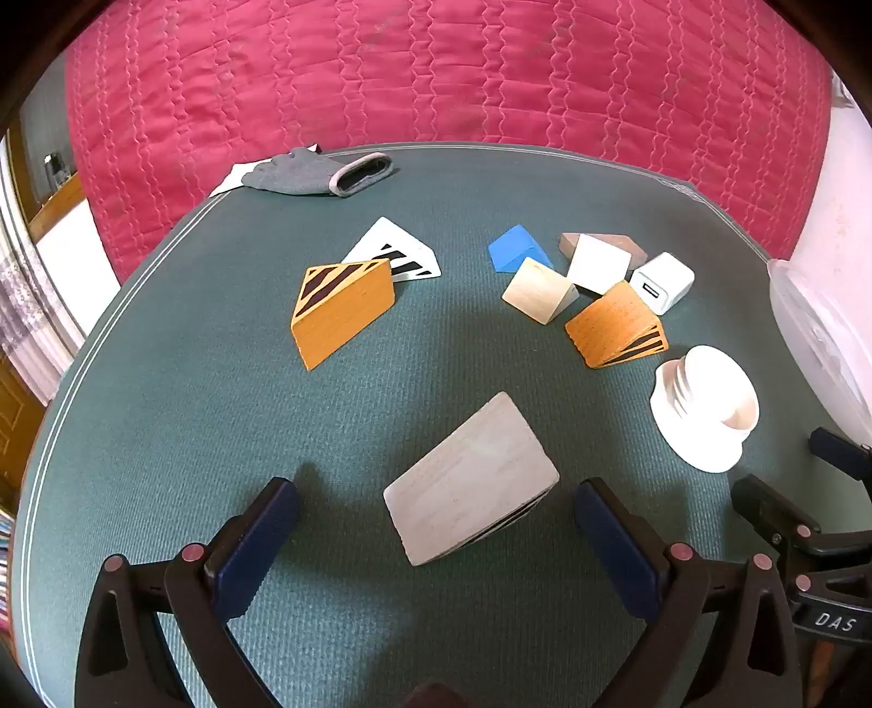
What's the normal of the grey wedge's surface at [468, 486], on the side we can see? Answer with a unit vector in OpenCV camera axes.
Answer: x=-0.64, y=-0.31, z=-0.70
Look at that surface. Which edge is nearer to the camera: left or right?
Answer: the right edge
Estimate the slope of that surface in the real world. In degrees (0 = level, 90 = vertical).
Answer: 42°
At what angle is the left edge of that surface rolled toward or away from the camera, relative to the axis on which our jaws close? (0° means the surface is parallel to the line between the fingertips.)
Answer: 40° away from the camera
